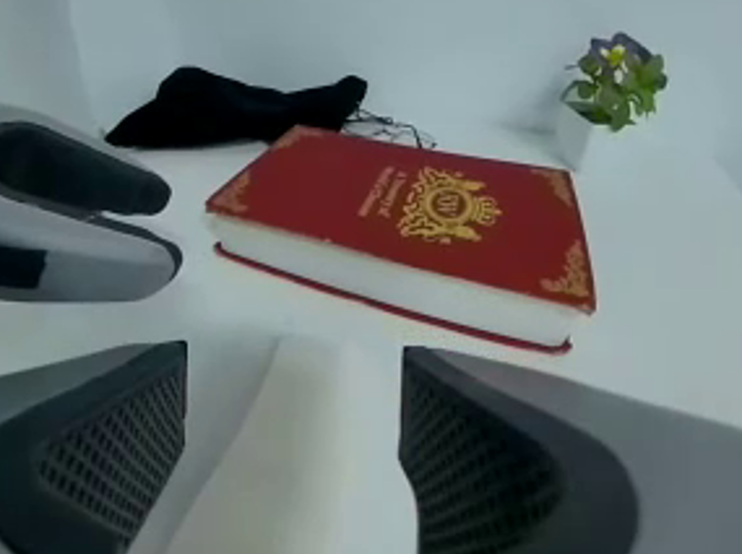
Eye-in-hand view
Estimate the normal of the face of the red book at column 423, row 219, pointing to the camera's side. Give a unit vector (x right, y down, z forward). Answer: x=0.07, y=-0.71, z=-0.70
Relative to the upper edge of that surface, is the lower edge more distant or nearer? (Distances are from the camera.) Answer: Nearer.
